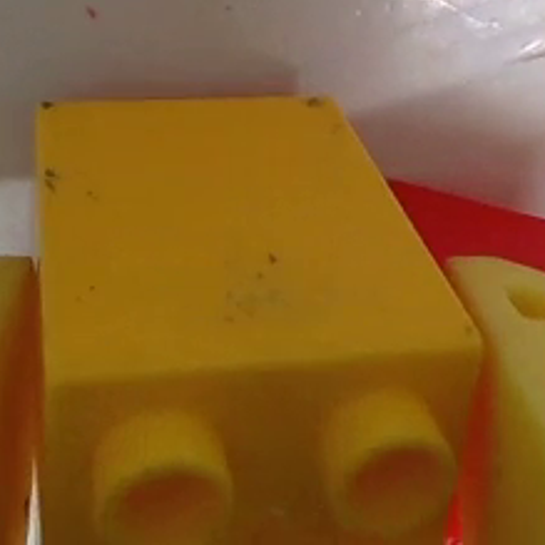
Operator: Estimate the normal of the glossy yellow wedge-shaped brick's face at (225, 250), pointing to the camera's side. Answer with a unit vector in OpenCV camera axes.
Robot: x=0.05, y=-0.80, z=-0.60
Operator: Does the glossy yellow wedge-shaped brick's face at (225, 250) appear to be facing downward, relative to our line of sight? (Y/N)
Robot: N
